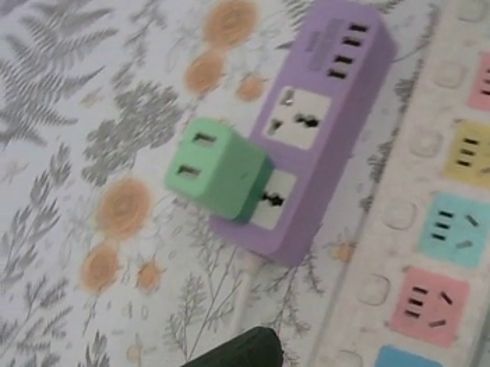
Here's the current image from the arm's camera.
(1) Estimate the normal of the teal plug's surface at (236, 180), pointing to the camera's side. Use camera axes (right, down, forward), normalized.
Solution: [0.76, 0.27, -0.59]
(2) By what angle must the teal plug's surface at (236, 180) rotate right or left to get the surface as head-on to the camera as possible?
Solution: turn it 51 deg left
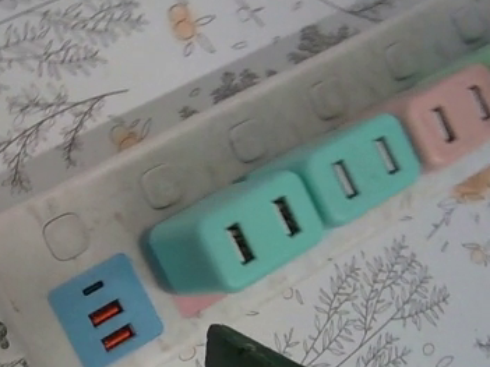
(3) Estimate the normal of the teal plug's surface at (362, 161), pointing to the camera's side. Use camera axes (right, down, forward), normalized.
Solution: [0.55, -0.19, -0.82]
